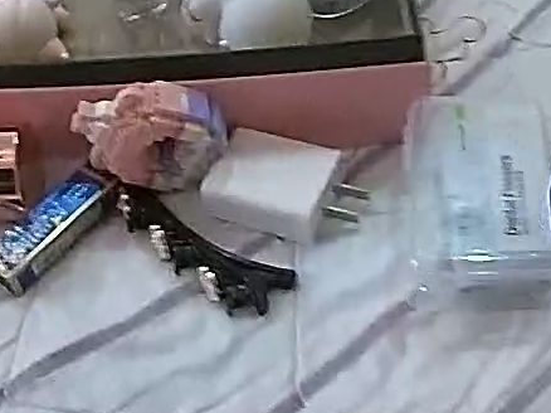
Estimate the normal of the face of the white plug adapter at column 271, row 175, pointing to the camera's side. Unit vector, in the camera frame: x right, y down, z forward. [-0.10, -0.58, -0.81]
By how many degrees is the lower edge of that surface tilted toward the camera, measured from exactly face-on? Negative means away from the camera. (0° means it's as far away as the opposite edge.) 38
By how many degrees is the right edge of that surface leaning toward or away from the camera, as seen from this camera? toward by 8°
